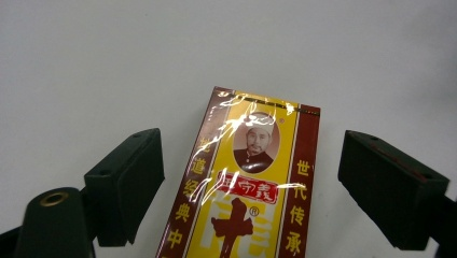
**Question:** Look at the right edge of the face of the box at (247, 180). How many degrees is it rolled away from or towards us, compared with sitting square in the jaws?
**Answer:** 0 degrees

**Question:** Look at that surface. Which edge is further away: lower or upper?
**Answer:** the upper edge

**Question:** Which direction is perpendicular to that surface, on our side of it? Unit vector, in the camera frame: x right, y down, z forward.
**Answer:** x=0.00, y=-0.43, z=-0.90

